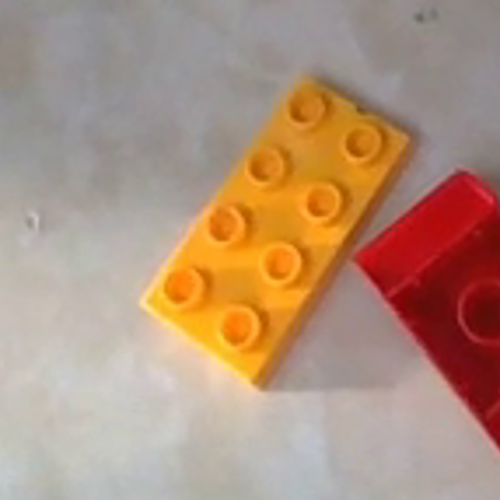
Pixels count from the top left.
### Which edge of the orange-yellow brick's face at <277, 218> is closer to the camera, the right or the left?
The right edge

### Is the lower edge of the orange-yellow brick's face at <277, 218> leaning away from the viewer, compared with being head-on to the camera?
No

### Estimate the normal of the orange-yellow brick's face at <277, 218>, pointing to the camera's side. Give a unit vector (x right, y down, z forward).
[-0.22, -0.27, -0.94]

